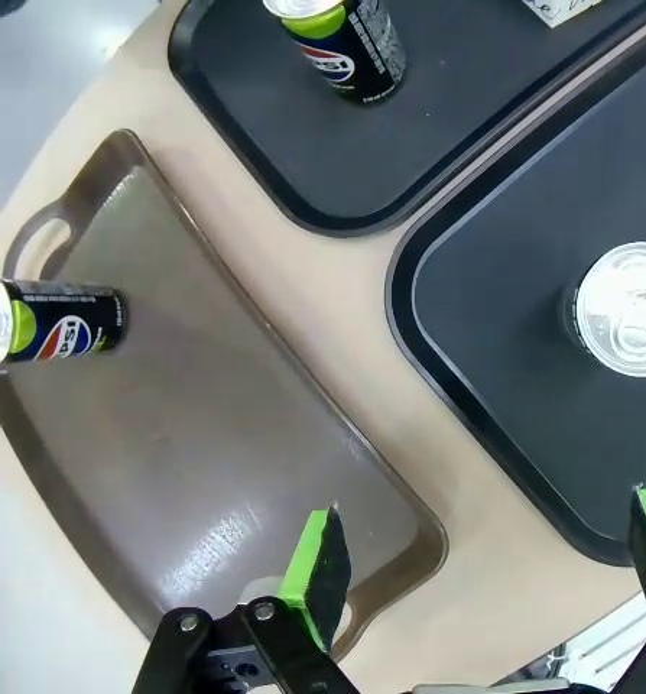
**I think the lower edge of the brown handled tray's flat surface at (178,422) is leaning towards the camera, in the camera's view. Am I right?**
Nope.

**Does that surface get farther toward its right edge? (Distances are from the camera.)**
Nope.

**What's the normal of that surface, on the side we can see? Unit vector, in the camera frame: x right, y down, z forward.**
x=-0.34, y=0.08, z=-0.94

